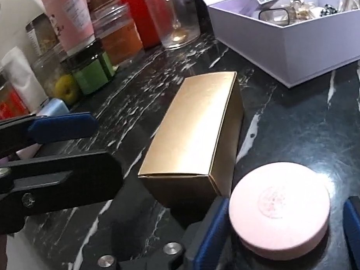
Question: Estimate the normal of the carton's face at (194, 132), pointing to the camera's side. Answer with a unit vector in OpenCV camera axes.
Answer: x=-0.36, y=-0.71, z=-0.60

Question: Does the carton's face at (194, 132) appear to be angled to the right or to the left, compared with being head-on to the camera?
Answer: To the left.

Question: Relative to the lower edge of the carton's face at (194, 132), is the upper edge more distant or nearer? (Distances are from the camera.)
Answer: More distant.

